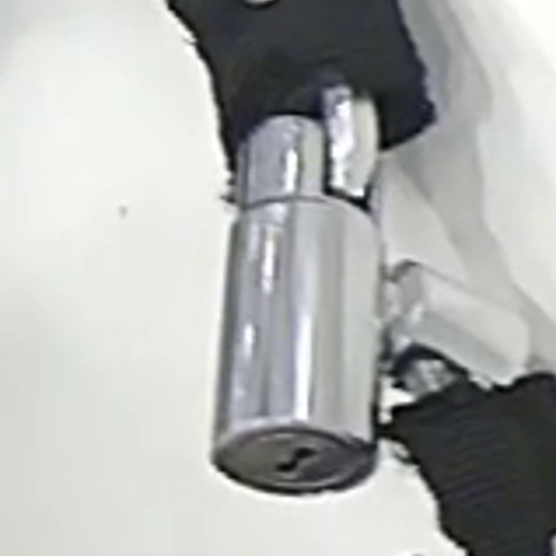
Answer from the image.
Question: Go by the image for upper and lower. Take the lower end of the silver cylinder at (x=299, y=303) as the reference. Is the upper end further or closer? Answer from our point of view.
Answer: further

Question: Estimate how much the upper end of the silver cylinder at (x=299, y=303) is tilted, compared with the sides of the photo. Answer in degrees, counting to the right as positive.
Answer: 0

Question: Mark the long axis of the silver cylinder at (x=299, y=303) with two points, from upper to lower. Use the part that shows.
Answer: (x=299, y=113) and (x=300, y=491)

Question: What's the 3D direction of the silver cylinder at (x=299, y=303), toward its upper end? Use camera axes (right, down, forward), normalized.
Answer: [0.02, -0.83, 0.55]

